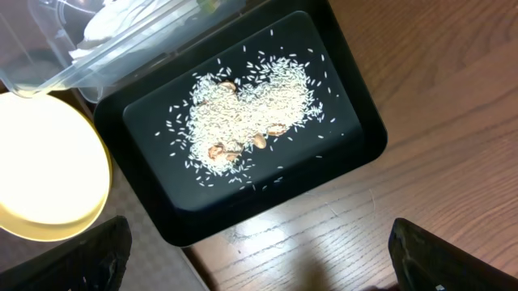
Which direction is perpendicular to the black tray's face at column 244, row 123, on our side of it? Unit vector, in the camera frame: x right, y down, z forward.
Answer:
[-0.05, 0.18, -0.98]
